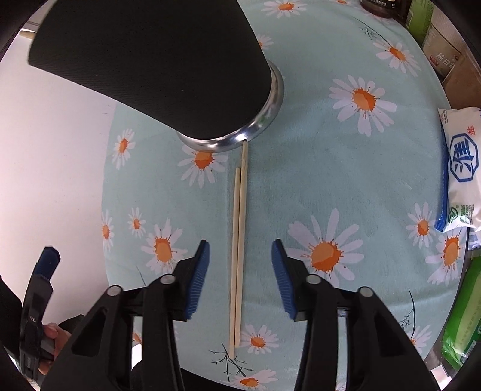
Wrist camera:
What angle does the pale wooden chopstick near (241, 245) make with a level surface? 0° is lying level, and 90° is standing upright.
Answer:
1°
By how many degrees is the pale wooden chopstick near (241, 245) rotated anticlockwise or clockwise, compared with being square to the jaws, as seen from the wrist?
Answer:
2° clockwise
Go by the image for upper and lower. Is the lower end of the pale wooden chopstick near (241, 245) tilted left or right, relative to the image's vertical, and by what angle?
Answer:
2° left
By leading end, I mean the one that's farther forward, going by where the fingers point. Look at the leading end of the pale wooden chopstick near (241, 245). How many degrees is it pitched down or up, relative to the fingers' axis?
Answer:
72° up
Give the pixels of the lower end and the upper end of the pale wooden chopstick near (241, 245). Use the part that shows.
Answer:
(236, 347) and (245, 141)
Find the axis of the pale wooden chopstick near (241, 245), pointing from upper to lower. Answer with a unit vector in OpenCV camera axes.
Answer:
(-0.04, 1.00, -0.07)
